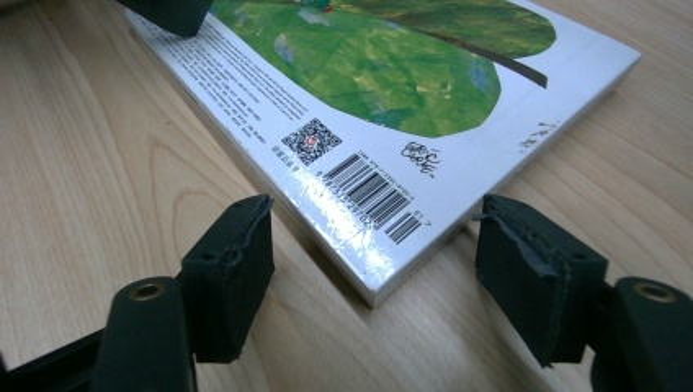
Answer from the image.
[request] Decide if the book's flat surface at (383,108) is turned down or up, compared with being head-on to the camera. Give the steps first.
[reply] Normal (right, down, forward): [-0.09, -0.49, -0.87]
Result: Up
